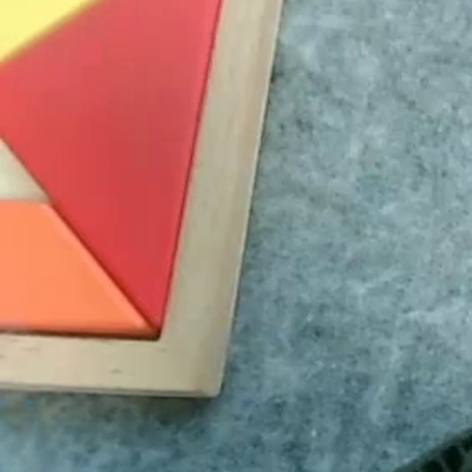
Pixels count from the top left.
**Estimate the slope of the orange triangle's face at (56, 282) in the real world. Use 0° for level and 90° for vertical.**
1 deg

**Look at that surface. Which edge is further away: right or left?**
the left edge

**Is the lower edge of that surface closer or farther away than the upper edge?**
closer

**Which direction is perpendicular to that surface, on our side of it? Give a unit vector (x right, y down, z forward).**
x=-0.33, y=-0.34, z=-0.88

